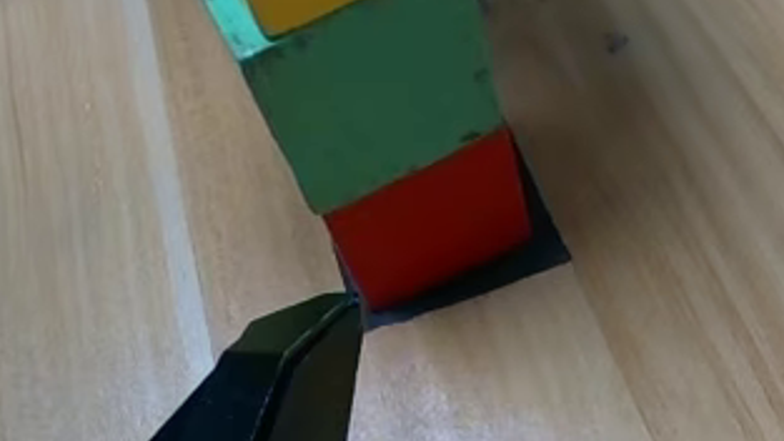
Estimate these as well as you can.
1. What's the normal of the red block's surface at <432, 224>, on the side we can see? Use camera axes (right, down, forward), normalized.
(0.35, 0.70, -0.63)
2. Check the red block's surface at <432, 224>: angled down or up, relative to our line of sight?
Down.
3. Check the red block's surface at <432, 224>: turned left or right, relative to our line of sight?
Right.
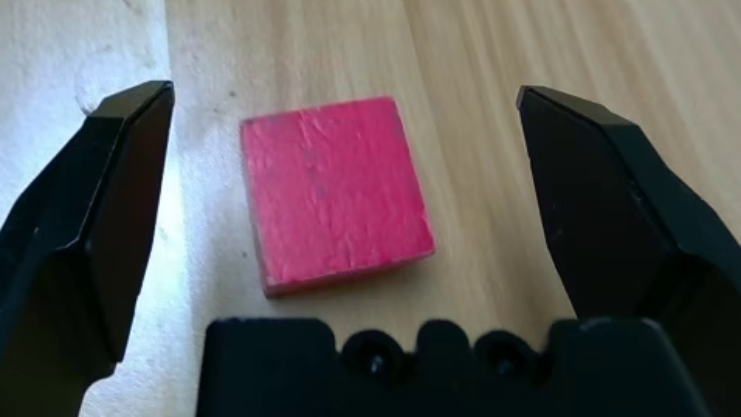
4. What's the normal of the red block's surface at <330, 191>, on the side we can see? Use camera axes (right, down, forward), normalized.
(0.17, -0.23, -0.96)
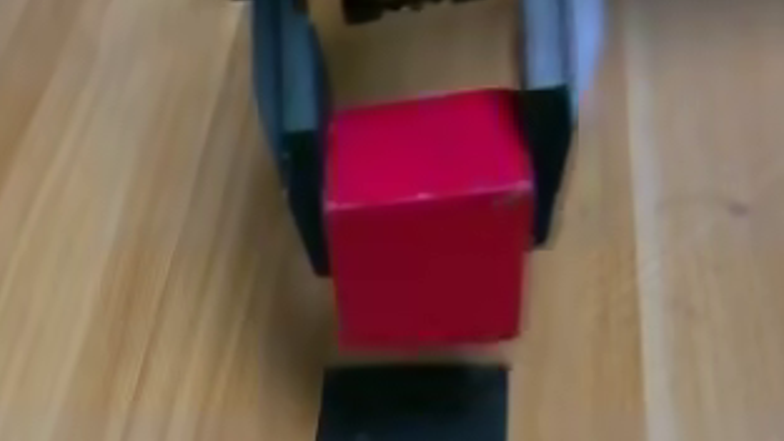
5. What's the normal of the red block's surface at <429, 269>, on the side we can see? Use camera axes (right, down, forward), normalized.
(-0.02, 0.60, -0.80)
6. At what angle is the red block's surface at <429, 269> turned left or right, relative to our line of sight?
0 deg.
